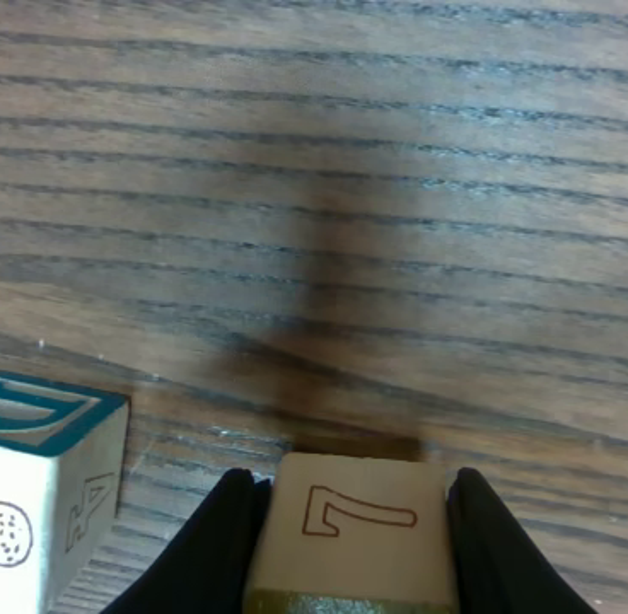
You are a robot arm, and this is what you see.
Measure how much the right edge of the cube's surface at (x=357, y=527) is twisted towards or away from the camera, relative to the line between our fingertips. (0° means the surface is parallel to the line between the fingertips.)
away from the camera by 3°
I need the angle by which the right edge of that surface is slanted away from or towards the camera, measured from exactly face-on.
away from the camera by 6°
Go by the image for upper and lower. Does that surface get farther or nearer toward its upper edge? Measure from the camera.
farther
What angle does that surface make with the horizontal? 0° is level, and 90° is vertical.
74°
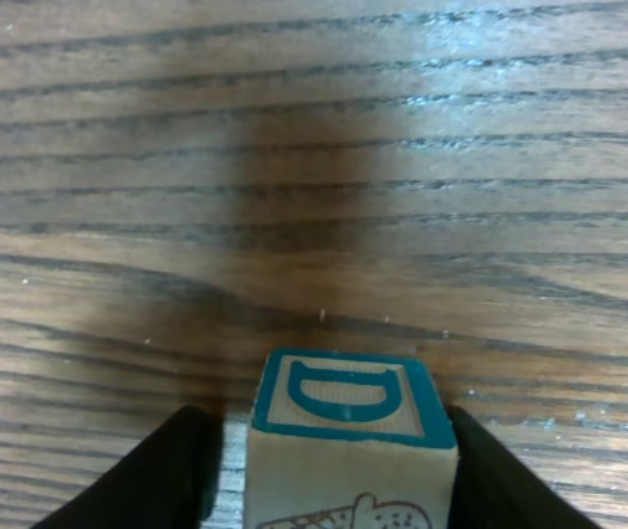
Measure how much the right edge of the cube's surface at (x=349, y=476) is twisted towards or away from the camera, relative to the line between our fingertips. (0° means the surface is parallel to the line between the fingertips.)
towards the camera by 2°
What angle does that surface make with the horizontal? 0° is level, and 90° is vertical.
7°
